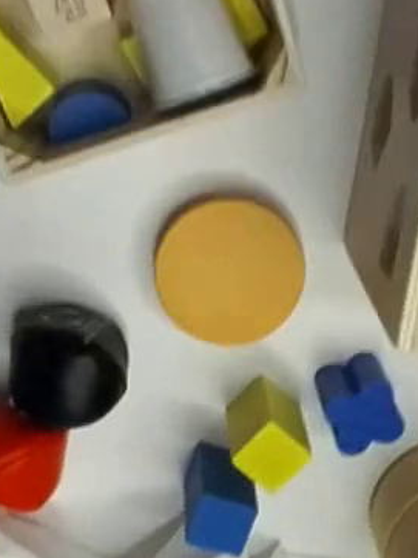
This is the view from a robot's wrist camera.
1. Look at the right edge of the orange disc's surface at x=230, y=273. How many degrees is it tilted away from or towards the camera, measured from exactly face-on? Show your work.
Normal (right, down, forward): (0.11, 0.29, -0.95)
Result: Away from the camera by 8°.
